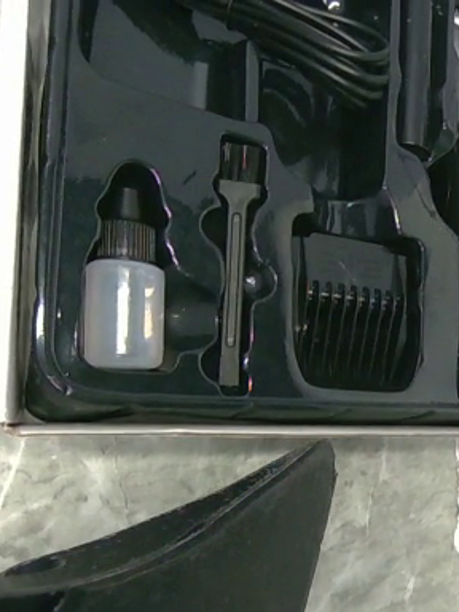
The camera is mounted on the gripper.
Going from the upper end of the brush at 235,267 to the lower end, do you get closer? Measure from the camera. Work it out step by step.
Ends: lower 228,386; upper 243,142
Axis, upper to lower (right, down, forward): [-0.07, 0.98, -0.17]
Result: Yes.

